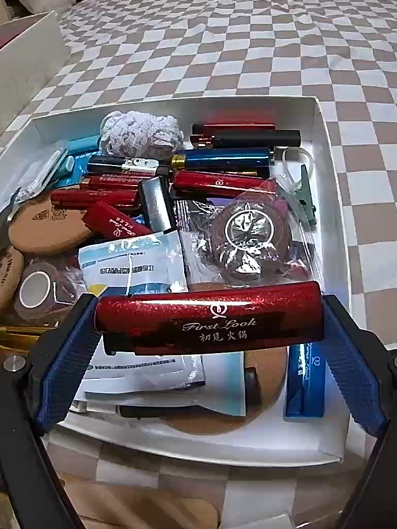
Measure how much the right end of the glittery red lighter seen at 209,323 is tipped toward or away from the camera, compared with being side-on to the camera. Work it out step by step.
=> Ends: right 324,312; left 94,325
Axis, left to right (right, down, forward): (1.00, -0.06, -0.05)
Result: 2° toward the camera
